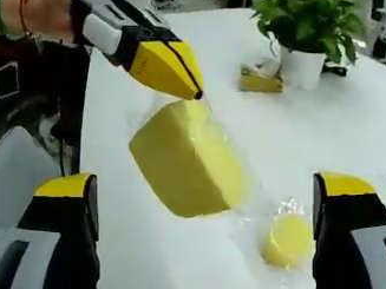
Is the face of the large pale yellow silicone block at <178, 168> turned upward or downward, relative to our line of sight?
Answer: downward
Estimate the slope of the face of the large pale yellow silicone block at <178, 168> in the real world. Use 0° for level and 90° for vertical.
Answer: 73 degrees
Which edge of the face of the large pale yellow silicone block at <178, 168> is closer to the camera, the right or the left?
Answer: the right edge
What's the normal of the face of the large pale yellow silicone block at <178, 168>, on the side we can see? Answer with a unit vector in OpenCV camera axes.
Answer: x=-0.57, y=0.31, z=-0.77
